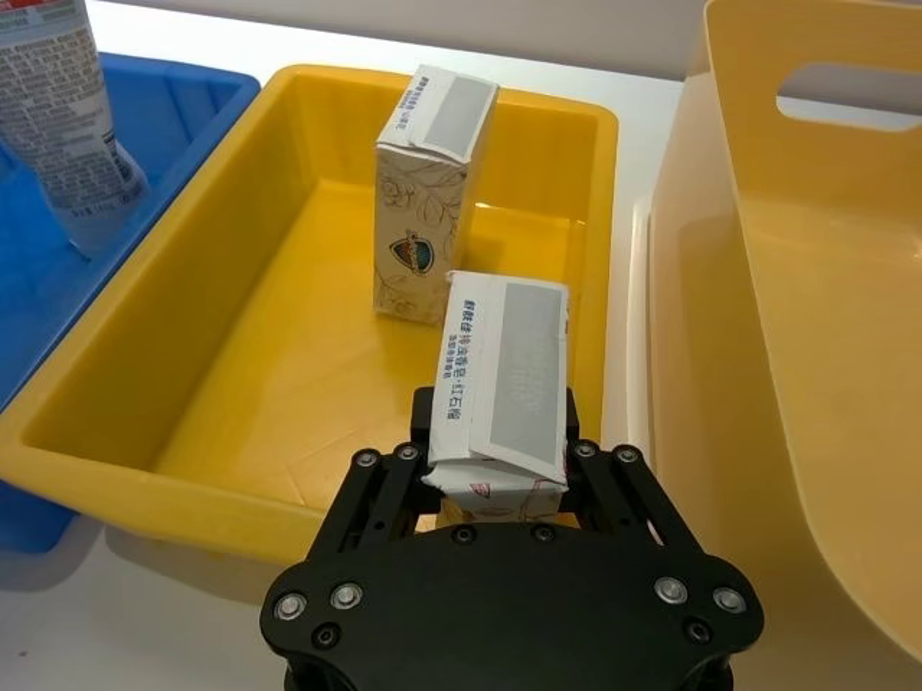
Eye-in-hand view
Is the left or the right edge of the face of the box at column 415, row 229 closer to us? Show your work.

Normal (right, down, forward): [-0.30, 0.74, -0.61]
Result: Right

